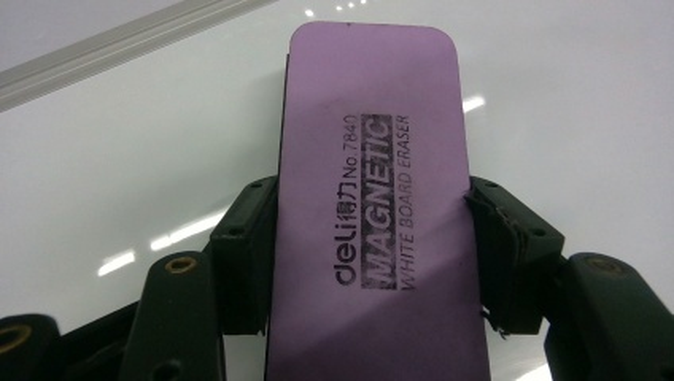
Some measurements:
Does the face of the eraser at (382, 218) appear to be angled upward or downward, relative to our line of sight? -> Up
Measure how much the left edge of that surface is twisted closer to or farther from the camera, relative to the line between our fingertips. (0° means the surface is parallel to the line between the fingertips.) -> 2 degrees closer
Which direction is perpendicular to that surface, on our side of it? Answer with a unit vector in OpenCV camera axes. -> x=0.03, y=-0.30, z=-0.95
